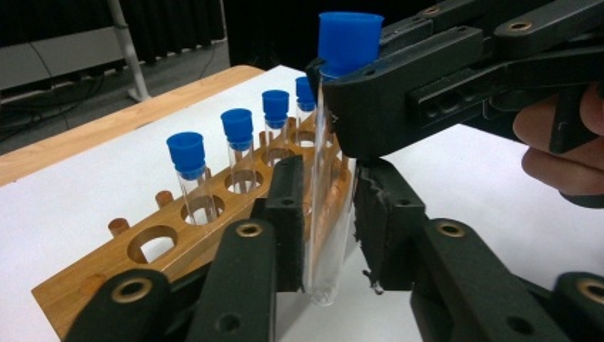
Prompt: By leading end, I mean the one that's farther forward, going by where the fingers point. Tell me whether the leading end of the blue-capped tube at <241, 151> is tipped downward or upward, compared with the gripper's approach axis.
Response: downward

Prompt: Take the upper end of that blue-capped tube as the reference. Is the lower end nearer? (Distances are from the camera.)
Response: no

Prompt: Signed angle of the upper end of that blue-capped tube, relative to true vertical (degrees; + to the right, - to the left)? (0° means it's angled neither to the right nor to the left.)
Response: 1

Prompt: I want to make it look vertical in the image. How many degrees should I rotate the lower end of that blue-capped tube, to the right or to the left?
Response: turn it to the left by 5°

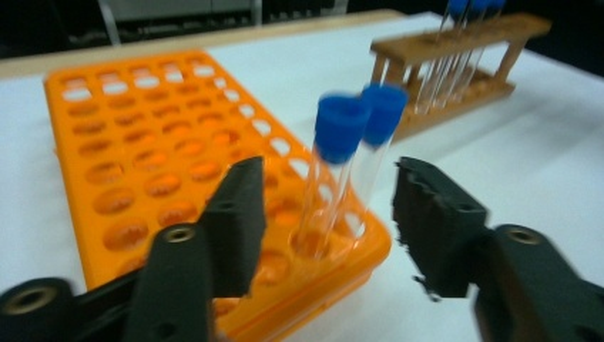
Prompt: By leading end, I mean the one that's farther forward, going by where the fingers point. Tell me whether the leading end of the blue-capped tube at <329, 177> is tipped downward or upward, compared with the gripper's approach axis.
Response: downward

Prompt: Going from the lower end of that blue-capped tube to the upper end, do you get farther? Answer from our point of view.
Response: no

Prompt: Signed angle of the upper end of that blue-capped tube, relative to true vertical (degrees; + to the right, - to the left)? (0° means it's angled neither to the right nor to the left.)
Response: -2

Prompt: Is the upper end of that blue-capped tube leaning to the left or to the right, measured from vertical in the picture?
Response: to the right

